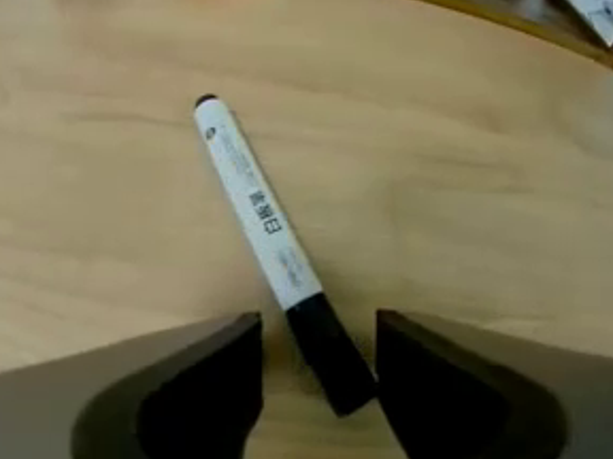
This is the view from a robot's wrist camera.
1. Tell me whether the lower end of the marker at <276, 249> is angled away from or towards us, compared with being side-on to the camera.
towards
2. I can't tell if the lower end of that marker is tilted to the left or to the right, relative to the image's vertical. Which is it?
right
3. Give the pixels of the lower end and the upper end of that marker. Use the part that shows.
<359, 407> and <207, 96>
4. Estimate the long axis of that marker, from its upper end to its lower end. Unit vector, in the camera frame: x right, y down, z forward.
(0.45, 0.83, -0.32)
